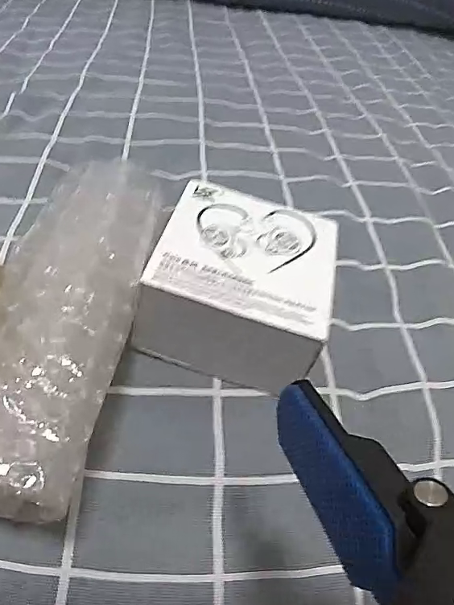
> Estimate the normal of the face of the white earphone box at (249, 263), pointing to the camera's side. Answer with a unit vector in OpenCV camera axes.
x=0.23, y=-0.64, z=-0.73
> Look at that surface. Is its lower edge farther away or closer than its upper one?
Closer.
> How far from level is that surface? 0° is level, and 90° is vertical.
3 deg.
